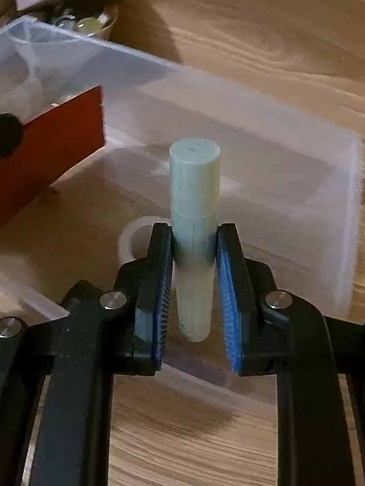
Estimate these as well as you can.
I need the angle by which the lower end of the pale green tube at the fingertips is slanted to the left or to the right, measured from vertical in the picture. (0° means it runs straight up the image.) 0°
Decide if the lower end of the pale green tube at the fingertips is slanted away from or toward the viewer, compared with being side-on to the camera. away
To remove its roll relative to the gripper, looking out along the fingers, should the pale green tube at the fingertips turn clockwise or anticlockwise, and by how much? turn it clockwise by 1°
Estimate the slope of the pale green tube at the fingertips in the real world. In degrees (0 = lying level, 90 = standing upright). 67°
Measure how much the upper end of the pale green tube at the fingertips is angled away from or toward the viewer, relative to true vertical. away by 19°
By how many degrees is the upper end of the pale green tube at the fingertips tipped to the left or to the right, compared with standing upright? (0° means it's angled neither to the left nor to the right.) left by 15°
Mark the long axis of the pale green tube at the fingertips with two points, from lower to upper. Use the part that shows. [195, 342] and [195, 137]
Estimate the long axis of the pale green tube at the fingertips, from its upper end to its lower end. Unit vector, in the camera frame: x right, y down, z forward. [0.02, 0.77, 0.63]
